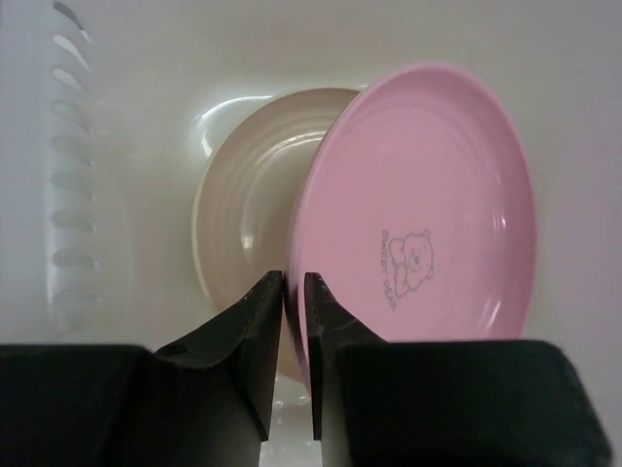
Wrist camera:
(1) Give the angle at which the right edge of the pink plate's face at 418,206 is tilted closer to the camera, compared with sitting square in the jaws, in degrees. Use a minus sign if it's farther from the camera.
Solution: -26
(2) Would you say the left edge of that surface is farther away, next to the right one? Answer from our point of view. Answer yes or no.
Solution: No.
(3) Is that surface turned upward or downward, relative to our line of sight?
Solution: Down.
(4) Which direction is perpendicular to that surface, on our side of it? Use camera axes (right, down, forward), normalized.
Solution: x=0.43, y=0.41, z=-0.80
